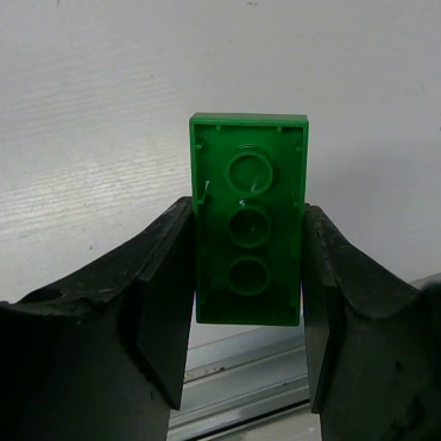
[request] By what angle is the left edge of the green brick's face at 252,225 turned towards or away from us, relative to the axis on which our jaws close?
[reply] Towards us by 1°.
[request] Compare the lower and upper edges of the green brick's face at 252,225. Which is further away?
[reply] The lower edge.
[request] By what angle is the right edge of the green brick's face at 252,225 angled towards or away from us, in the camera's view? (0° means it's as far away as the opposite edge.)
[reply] Towards us by 1°.
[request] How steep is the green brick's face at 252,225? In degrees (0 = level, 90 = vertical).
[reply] 19°.
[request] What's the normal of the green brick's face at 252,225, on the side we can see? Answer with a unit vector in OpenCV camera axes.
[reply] (-0.08, 0.37, -0.93)
